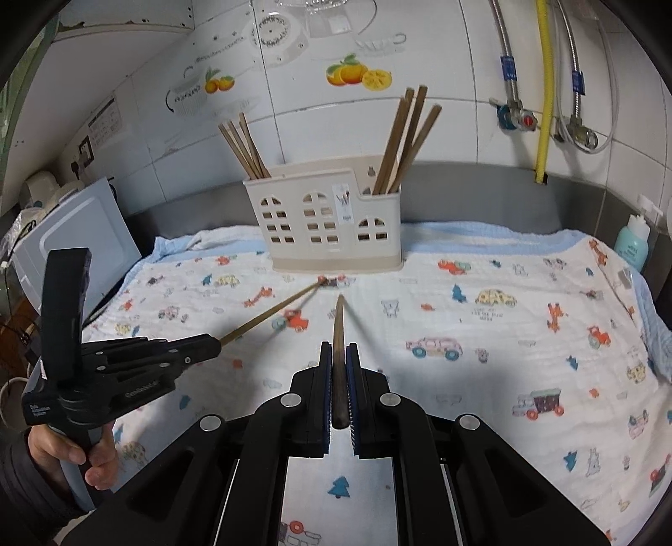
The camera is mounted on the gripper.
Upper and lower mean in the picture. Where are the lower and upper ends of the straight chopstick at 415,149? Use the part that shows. 390,193 and 439,104
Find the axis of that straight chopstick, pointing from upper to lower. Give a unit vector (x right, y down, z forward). [-0.19, 0.40, 0.90]
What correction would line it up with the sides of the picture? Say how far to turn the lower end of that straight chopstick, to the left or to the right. Turn it 29 degrees to the right.
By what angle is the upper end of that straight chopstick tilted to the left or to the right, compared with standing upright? 27 degrees to the right.
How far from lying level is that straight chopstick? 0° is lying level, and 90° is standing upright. 55 degrees.
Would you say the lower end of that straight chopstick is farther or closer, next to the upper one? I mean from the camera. Farther.
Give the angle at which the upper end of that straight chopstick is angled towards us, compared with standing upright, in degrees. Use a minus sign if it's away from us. 25
